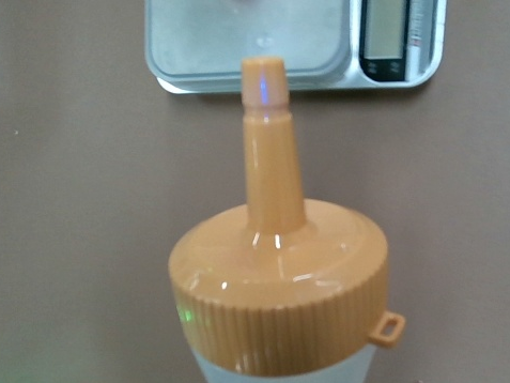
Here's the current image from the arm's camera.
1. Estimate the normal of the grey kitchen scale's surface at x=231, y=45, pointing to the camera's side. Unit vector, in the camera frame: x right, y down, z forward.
(-0.44, 0.00, -0.90)
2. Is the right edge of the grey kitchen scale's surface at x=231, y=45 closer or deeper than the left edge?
Closer
